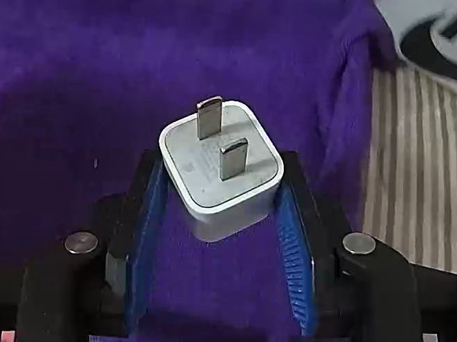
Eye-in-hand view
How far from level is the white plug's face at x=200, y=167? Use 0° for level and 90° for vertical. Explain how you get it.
Normal (right, down, forward): x=0.02, y=-0.28, z=-0.96
Up: x=-0.06, y=-0.44, z=-0.89
Result: 11°
